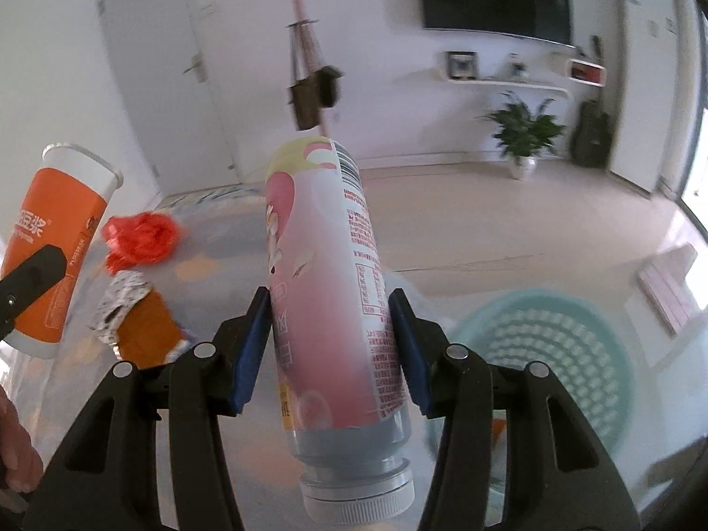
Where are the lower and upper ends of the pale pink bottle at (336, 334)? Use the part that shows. (372, 522) and (305, 138)
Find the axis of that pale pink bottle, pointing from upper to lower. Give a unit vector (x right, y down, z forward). (0.19, 0.91, -0.36)
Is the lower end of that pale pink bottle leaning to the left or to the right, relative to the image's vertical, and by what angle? Right by 10°
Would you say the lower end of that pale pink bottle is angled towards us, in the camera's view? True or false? True
